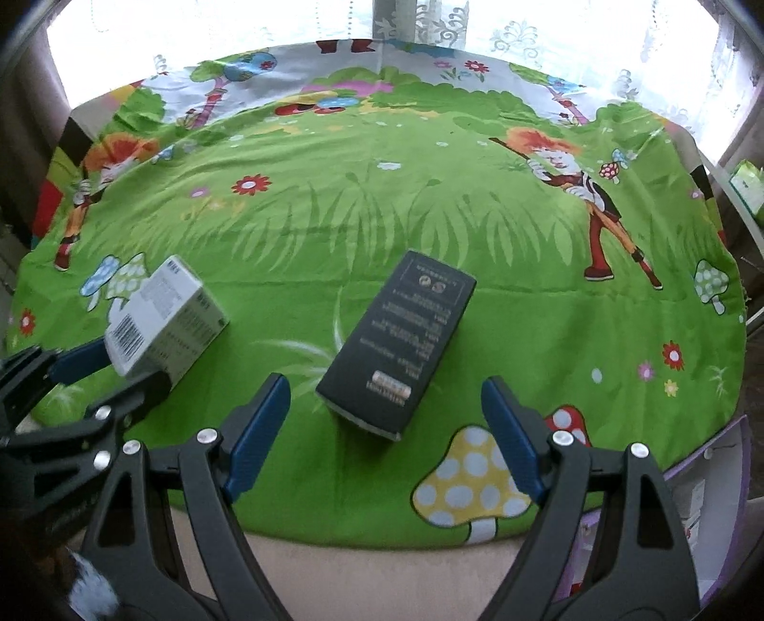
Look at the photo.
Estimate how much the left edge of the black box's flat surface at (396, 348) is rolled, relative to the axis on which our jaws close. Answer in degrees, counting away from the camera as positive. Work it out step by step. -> Normal (right, down, forward): x=0.02, y=-0.47, z=-0.88
Line between the fingertips: x=1.00, y=0.00, z=-0.01
Result: -2
